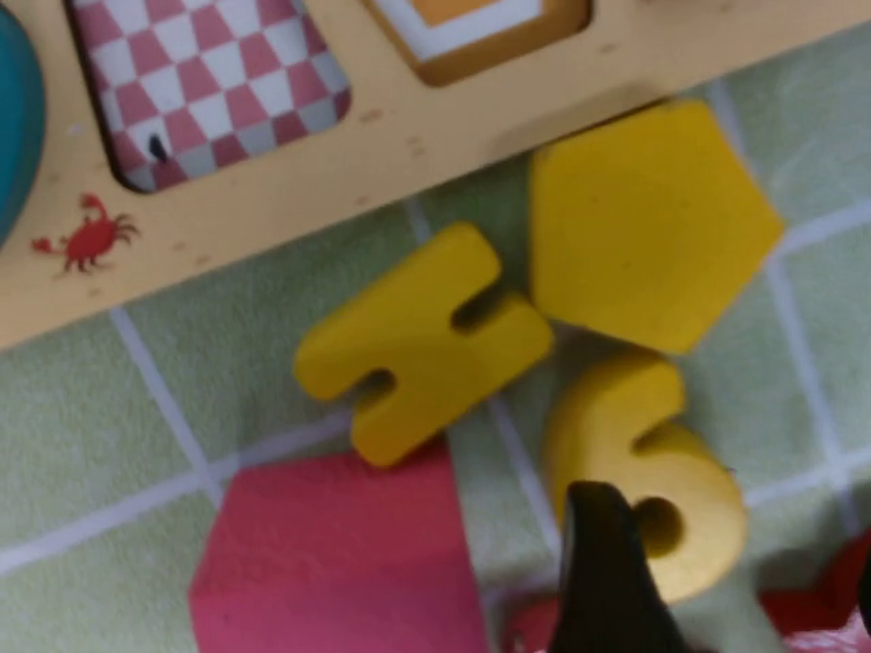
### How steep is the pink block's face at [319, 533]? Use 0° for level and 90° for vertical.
89°

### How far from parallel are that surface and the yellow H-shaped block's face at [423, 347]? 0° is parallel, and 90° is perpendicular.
86°

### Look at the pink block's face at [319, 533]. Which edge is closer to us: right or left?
The right edge

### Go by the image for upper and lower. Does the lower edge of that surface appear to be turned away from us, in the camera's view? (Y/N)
N

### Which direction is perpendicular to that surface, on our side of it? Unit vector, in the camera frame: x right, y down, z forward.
x=-0.18, y=-0.93, z=-0.31

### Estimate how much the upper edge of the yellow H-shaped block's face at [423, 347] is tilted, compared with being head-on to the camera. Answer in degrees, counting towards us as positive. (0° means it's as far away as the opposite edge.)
15

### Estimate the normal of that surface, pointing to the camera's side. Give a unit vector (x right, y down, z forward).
x=0.02, y=0.23, z=-0.97

